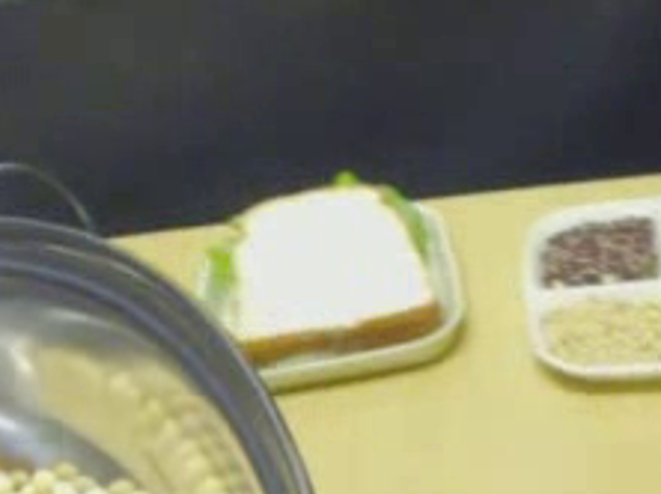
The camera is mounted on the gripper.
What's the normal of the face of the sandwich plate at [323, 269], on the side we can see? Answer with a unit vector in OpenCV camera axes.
[-0.20, -0.78, -0.59]
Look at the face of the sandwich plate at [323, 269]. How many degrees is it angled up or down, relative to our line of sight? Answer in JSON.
{"direction": "up", "degrees": 52}
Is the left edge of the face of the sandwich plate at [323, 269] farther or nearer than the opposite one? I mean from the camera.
farther
